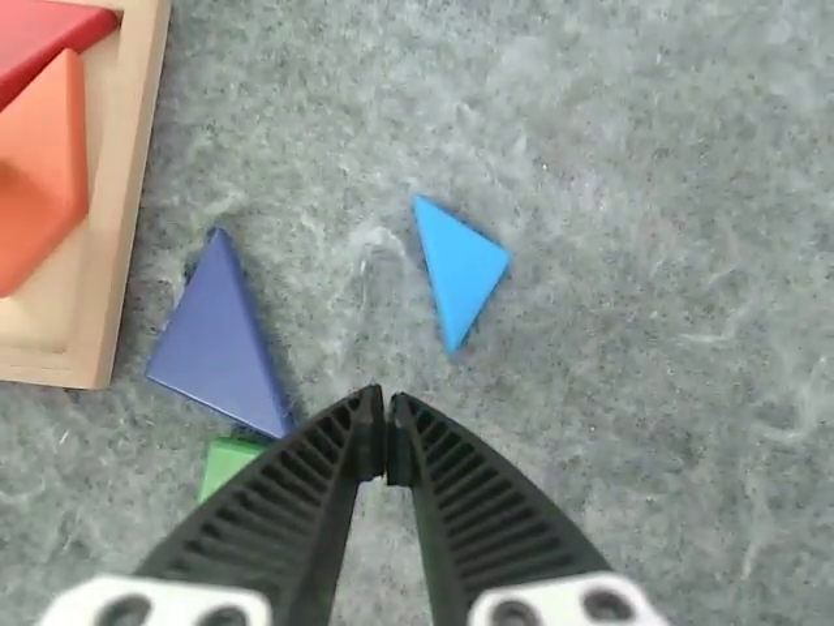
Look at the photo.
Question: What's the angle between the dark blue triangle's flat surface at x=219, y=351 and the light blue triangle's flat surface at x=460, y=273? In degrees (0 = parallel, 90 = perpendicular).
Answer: 1 degree

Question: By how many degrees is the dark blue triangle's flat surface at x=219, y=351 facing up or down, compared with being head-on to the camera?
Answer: 0 degrees

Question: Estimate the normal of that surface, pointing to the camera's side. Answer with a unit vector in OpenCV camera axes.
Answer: x=0.01, y=-0.07, z=-1.00

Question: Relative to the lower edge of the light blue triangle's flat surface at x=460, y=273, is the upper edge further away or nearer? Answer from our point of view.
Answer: further away

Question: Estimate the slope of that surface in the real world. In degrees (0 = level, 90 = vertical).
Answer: 1 degree

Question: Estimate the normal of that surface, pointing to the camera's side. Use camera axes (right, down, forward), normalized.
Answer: x=0.03, y=-0.08, z=-1.00

